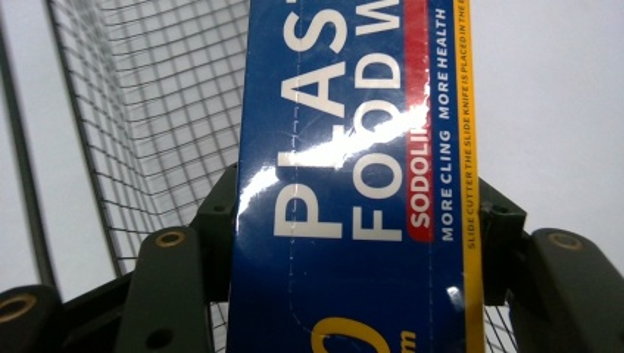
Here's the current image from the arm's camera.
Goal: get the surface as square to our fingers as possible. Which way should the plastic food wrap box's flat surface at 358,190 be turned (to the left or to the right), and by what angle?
turn it 6 deg to the right
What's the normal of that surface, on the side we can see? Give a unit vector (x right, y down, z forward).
x=-0.10, y=-0.15, z=-0.98
